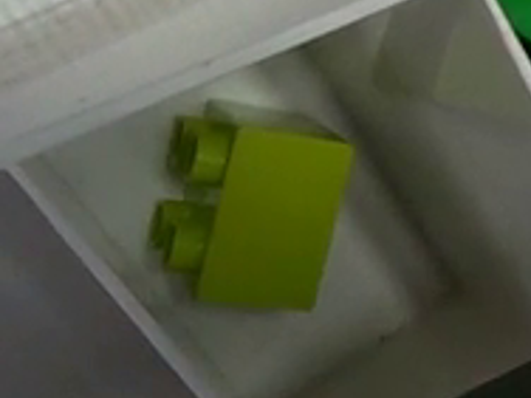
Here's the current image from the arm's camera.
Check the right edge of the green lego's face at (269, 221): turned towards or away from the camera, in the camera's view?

Away.

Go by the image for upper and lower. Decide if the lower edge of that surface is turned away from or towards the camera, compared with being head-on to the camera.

Away.

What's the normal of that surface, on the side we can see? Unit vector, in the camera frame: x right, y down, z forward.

(0.17, 0.21, -0.96)

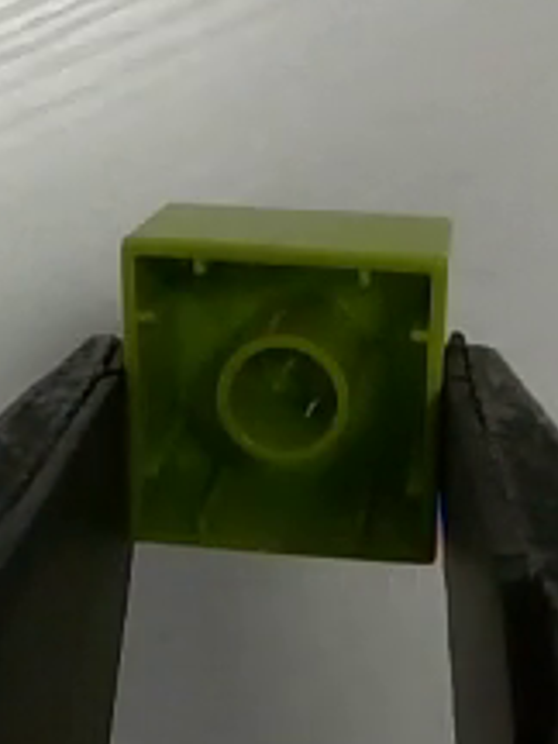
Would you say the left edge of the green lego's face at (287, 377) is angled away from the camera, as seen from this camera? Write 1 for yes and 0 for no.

1

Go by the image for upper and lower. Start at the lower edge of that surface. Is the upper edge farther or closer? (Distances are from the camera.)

Closer.

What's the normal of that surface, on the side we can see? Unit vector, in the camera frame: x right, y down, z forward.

(-0.16, 0.39, -0.91)

